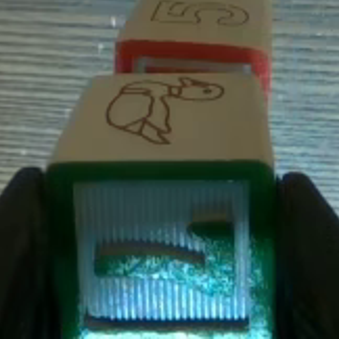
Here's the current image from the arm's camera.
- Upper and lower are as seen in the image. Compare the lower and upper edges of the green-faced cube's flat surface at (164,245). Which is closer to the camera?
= Upper.
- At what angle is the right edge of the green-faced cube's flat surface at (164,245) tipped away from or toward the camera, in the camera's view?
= 2° toward.
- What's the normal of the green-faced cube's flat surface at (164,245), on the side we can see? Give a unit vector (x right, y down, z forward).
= x=-0.02, y=0.22, z=-0.97
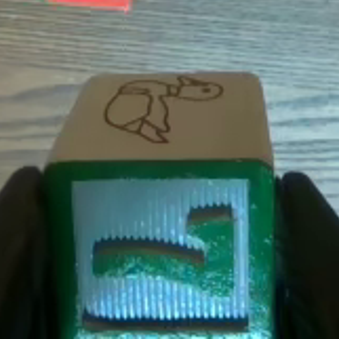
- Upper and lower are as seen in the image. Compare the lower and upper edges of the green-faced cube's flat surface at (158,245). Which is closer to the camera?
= Upper.
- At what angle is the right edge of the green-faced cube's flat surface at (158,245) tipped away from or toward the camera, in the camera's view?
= 2° toward.
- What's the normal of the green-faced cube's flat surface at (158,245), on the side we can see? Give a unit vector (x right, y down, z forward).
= x=-0.01, y=0.32, z=-0.95
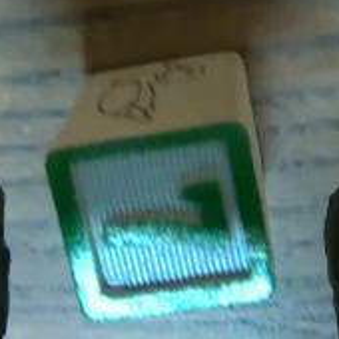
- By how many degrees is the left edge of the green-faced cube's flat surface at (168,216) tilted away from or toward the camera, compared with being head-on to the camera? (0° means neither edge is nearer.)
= 7° away.
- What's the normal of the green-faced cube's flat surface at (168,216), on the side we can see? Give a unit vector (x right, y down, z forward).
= x=-0.12, y=0.27, z=-0.96
